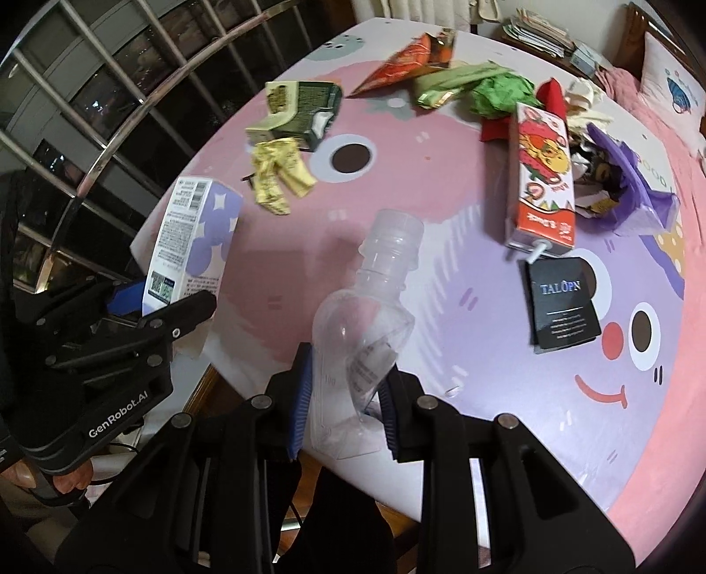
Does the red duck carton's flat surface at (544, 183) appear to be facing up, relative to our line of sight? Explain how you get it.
Normal (right, down, forward): (-0.22, -0.16, -0.96)
Result: Yes
